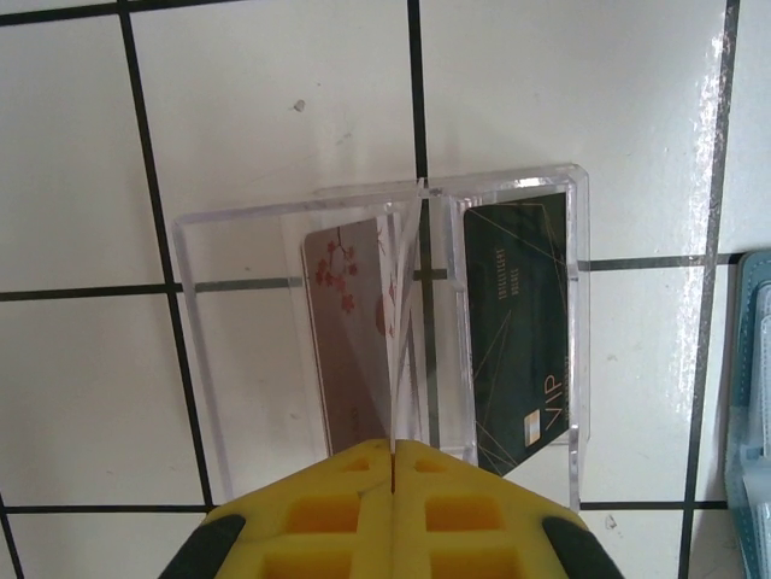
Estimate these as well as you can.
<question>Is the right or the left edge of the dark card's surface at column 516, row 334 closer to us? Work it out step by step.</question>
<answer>Normal (right, down, forward): [0.62, 0.11, -0.78]
Result: left</answer>
